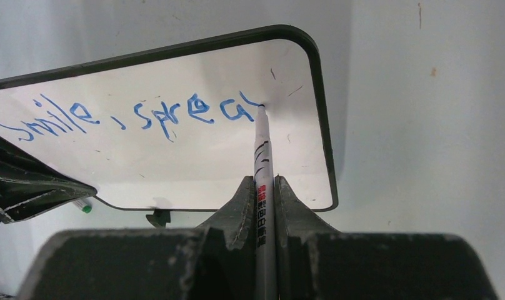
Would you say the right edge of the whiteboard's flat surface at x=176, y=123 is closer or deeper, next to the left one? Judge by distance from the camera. closer
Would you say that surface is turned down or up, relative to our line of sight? down
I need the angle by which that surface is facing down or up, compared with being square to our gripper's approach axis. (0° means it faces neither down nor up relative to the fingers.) 4 deg down
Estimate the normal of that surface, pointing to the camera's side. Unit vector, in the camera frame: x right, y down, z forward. [-0.14, 0.80, -0.58]
